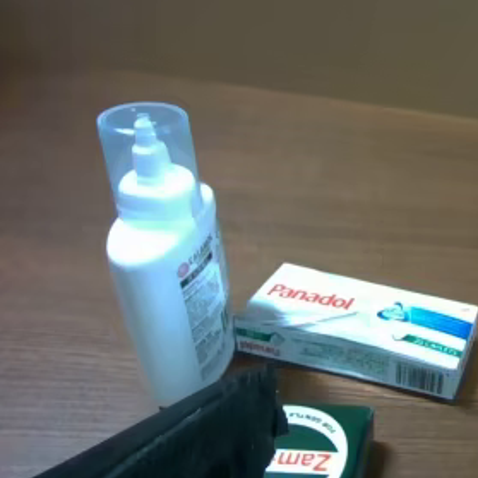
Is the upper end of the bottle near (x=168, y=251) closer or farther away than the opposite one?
closer

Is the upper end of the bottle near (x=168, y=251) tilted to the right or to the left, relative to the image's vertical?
to the left

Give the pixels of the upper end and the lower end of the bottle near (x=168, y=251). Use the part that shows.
(x=145, y=103) and (x=191, y=398)

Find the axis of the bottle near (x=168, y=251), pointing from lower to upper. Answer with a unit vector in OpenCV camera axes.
[-0.10, -0.90, -0.42]

